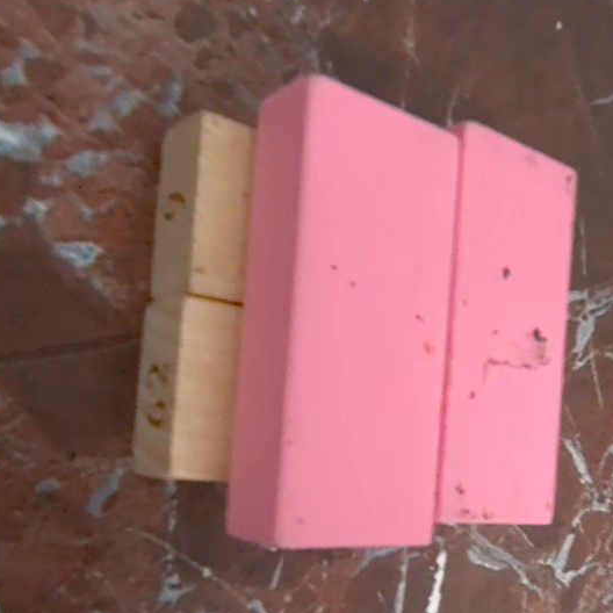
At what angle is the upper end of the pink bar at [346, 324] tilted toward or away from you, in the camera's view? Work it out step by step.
Ends: upper [368, 81]; lower [326, 550]
Axis, lower to upper (right, down, forward): x=0.10, y=-0.98, z=0.17
Result: away by 9 degrees
